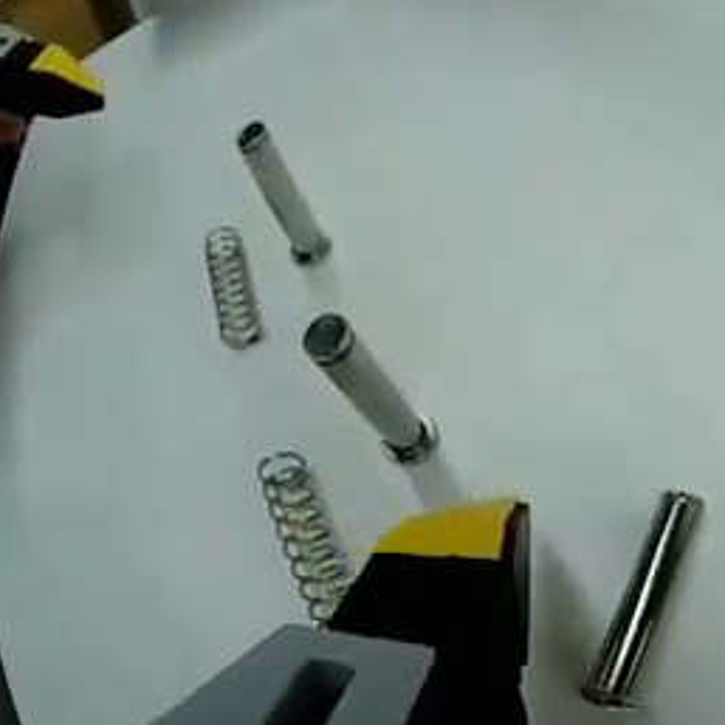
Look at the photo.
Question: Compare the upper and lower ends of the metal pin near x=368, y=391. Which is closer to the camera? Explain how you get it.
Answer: Ends: upper x=312, y=321; lower x=427, y=457
Axis, lower to upper (right, down, forward): [-0.38, -0.48, -0.79]
Result: The upper end

